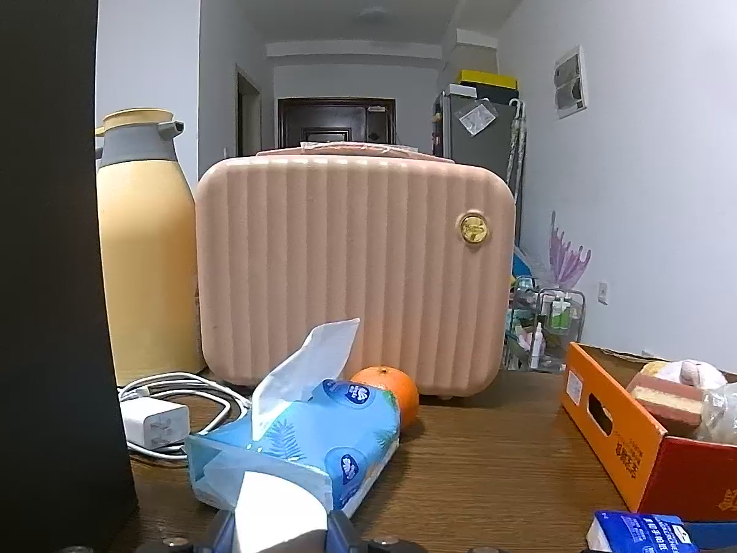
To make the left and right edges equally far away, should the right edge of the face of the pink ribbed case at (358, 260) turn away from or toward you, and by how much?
turn it toward me by 2°

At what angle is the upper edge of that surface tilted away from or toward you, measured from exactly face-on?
toward me by 6°

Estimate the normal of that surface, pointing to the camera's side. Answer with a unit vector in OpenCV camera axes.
(0.05, 0.14, -0.99)

